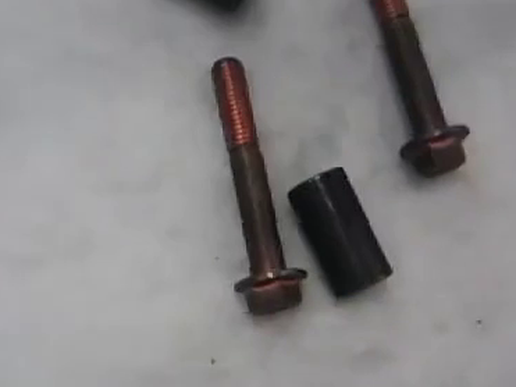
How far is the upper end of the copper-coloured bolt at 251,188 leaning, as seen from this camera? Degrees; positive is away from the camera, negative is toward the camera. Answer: 16
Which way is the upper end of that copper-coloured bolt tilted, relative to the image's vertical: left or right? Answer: Left.
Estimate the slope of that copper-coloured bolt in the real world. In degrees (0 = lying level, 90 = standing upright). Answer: 4 deg.
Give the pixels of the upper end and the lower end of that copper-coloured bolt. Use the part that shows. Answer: 225,58 and 276,312
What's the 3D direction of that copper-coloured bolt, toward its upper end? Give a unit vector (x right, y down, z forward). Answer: [-0.19, -0.95, 0.26]
